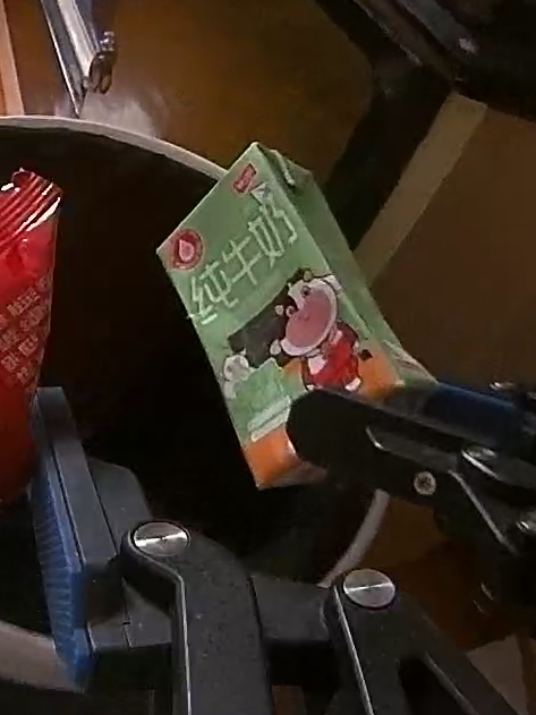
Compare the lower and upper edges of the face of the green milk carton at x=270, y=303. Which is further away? upper
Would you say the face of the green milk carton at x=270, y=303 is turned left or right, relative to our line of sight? left
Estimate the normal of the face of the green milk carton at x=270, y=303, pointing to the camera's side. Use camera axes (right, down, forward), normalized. x=-0.49, y=-0.18, z=-0.85
